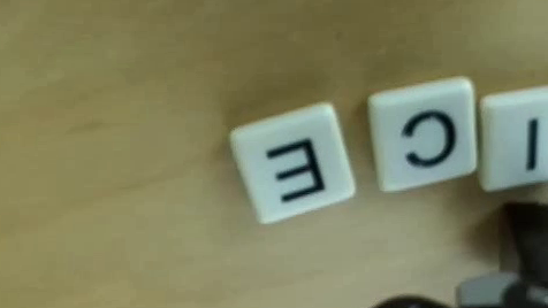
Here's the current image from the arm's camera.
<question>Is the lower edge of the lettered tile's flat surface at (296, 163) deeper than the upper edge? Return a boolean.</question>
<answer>True</answer>
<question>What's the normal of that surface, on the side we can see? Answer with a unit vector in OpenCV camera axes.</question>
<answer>[0.16, 0.49, -0.86]</answer>
